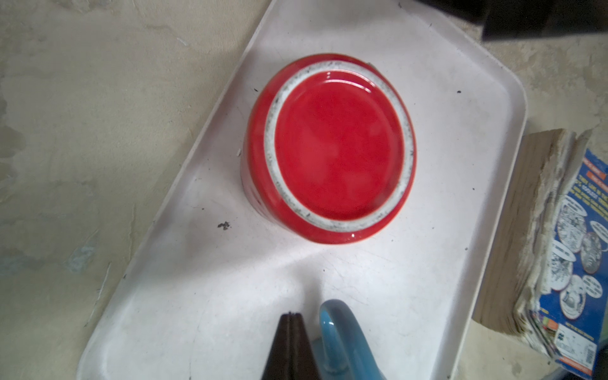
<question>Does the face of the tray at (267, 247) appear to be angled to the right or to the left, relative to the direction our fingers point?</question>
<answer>right</answer>
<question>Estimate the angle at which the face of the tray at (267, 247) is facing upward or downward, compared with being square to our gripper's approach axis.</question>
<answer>up by 30°</answer>
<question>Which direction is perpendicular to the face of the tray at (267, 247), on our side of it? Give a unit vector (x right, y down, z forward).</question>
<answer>(0.27, -0.03, -0.96)</answer>
